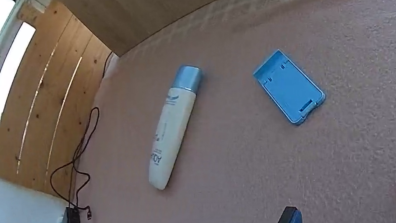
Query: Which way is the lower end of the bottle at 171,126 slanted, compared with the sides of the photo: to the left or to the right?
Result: To the left.
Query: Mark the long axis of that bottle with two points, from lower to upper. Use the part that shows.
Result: 156,189 and 192,65
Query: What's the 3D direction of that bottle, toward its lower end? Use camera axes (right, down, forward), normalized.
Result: x=-0.31, y=0.94, z=-0.13
